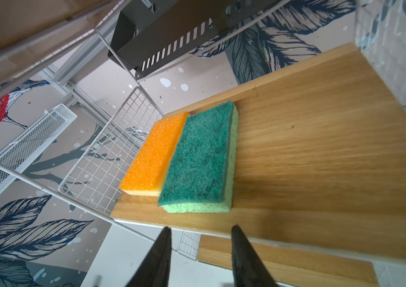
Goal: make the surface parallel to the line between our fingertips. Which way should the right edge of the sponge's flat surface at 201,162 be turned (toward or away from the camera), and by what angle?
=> turn it 32 degrees away from the camera
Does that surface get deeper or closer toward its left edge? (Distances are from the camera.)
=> deeper
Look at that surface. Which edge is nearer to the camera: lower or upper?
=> lower
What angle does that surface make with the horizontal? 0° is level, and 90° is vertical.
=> 1 degree
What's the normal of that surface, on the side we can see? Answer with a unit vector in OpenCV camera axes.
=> x=-0.52, y=-0.60, z=-0.61
